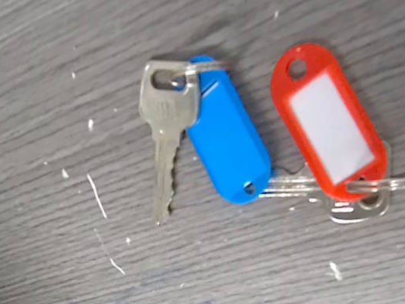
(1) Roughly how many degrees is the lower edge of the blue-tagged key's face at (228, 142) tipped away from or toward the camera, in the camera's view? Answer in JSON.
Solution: {"direction": "away", "degrees": 1}
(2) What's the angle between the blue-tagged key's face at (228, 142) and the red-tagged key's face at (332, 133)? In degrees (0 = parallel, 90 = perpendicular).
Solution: 2°
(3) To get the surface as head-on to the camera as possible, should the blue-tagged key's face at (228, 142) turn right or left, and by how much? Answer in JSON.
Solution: {"turn": "right", "degrees": 21}
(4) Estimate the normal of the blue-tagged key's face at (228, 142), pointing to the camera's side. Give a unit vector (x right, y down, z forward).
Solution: x=-0.40, y=0.03, z=-0.92
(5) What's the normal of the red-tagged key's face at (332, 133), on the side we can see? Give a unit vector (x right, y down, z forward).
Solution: x=-0.36, y=0.01, z=-0.93
